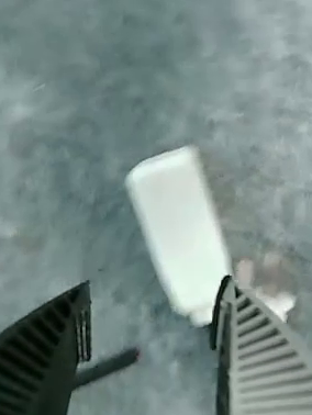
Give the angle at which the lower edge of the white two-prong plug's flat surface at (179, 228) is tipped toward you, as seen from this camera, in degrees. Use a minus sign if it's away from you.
-7
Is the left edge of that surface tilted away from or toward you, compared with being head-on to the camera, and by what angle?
5 degrees away
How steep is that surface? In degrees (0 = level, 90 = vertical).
3 degrees
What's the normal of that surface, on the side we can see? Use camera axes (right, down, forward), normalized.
[-0.13, 0.08, -0.99]
